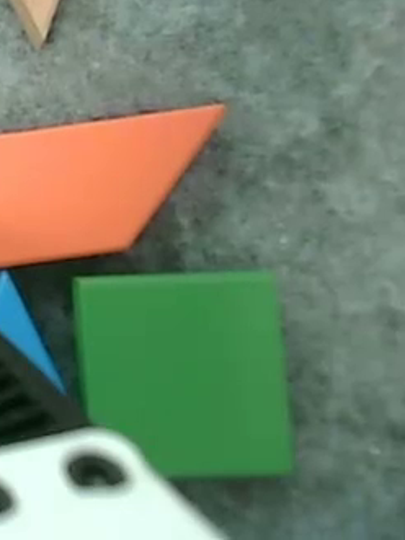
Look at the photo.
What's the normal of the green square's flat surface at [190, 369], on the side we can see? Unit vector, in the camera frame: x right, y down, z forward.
(0.34, -0.03, -0.94)

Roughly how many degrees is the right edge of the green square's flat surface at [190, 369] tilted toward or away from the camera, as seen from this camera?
away from the camera by 19 deg

